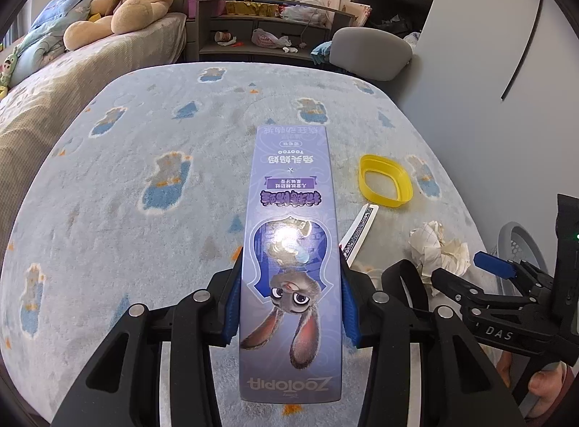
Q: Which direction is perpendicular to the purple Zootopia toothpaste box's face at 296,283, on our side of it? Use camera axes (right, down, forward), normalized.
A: (-0.04, -0.45, -0.89)
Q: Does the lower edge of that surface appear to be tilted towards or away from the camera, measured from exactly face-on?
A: towards the camera
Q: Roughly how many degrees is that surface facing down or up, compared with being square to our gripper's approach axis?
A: up by 45 degrees
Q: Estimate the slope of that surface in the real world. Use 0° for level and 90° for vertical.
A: 14 degrees
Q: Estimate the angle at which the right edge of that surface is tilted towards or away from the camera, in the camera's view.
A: 0 degrees
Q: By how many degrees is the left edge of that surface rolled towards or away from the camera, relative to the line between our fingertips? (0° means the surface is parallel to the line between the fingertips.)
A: away from the camera by 3 degrees
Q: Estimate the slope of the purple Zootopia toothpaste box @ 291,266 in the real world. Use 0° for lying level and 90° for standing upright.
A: 7 degrees
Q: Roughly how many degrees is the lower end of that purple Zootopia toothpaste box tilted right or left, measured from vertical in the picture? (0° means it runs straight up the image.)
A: 0 degrees
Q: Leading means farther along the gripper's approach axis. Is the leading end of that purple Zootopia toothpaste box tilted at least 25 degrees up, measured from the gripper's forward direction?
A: yes
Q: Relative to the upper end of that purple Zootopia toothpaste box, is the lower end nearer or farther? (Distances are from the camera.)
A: nearer
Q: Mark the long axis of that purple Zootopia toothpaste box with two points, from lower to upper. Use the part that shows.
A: 290,403 and 292,125
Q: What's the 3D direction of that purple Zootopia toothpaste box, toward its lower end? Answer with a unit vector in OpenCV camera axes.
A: (-0.01, 0.89, -0.46)
